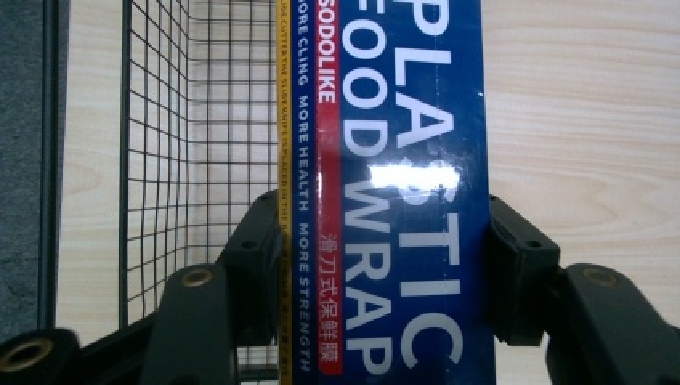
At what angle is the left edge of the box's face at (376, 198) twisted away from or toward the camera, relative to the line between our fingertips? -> Toward the camera by 7 deg
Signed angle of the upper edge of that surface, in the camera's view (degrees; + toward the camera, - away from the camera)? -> -4
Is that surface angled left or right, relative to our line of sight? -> Right
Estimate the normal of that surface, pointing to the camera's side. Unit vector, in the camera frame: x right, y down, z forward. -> (0.12, -0.09, -0.99)
